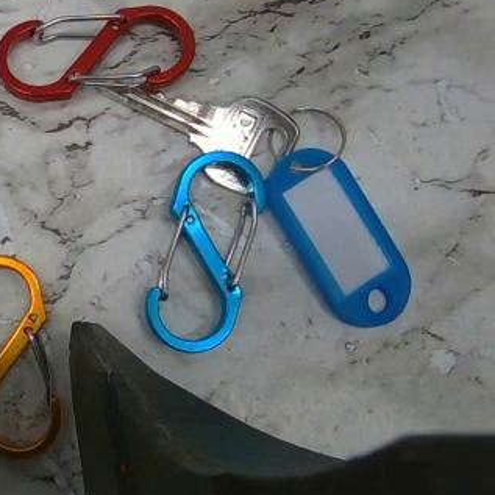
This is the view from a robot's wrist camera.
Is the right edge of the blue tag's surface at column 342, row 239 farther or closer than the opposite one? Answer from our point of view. farther
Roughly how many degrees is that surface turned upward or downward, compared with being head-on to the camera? up by 6°
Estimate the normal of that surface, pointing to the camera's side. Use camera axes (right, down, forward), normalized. x=0.40, y=-0.08, z=-0.91
